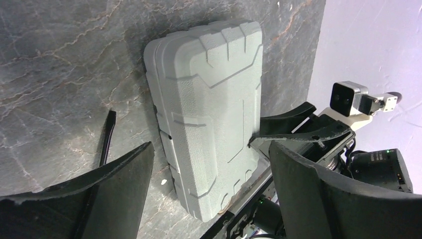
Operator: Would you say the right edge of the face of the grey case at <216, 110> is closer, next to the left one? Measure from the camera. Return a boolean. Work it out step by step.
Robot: Normal (right, down, forward): [0.74, 0.30, -0.60]
Result: False
